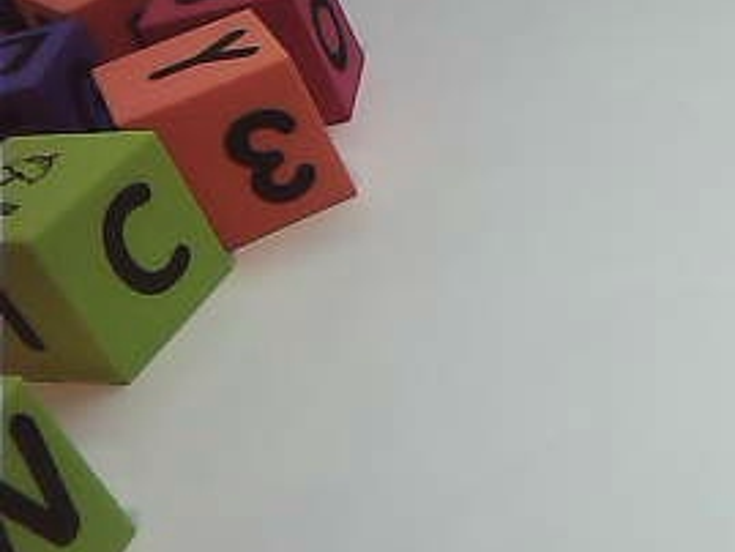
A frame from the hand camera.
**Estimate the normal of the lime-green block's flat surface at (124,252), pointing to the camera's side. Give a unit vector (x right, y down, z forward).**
x=0.80, y=0.00, z=-0.60

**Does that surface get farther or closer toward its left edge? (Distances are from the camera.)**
closer

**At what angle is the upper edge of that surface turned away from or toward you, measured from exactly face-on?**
1° away from me

